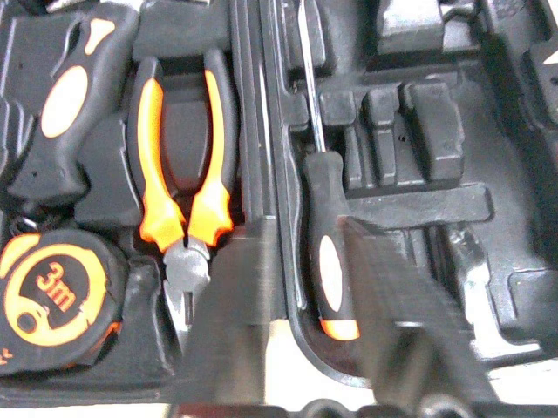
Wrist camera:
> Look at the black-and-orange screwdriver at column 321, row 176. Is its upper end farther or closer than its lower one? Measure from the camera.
Farther.
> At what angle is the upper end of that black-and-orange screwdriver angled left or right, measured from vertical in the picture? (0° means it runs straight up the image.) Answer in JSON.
{"direction": "left", "degrees": 6}
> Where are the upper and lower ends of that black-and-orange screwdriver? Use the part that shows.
column 302, row 0 and column 338, row 340
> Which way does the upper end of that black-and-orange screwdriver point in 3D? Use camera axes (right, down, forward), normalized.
x=-0.06, y=-0.95, z=0.30
